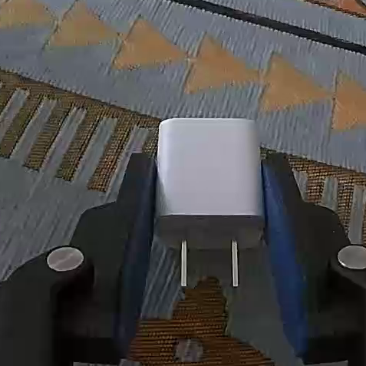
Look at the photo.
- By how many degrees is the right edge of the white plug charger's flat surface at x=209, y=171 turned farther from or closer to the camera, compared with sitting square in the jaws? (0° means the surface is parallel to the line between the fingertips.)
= 2 degrees farther from the camera
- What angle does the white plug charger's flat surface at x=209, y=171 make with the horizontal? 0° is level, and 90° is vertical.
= 6 degrees
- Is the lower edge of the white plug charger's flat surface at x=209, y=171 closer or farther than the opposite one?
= Closer
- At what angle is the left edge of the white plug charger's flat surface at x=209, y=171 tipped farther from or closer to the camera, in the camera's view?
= 3 degrees closer to the camera
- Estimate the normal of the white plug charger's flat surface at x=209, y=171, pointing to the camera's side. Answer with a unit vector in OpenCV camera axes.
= (0.00, -0.45, -0.89)
